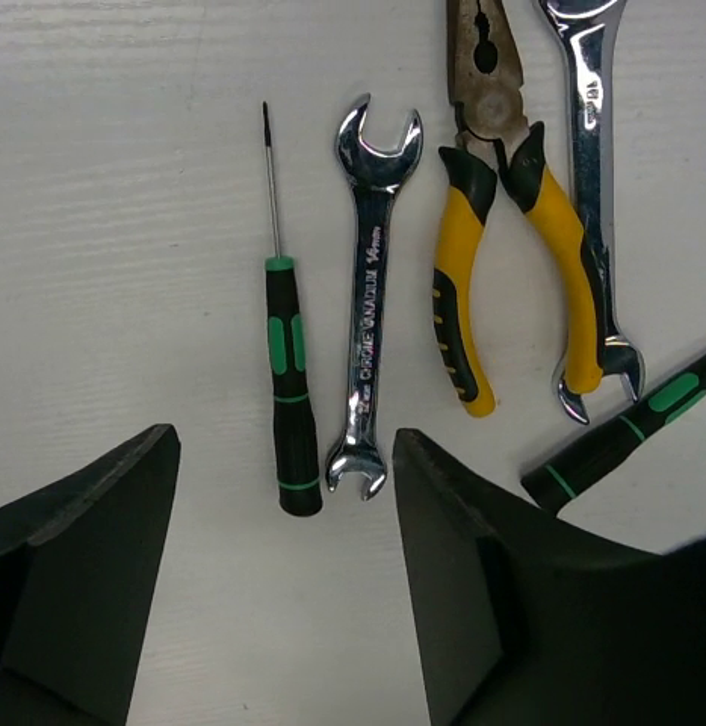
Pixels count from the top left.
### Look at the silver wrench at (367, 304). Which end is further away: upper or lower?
lower

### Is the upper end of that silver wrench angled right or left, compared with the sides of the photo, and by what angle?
4 degrees right

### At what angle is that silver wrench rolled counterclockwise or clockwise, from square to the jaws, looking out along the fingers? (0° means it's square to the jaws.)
1 degree clockwise

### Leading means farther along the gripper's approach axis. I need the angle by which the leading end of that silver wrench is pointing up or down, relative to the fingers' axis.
62 degrees up

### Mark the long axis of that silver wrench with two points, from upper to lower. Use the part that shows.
(380, 94) and (355, 499)

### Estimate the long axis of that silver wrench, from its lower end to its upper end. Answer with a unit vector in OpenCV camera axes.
x=0.05, y=-0.93, z=-0.36

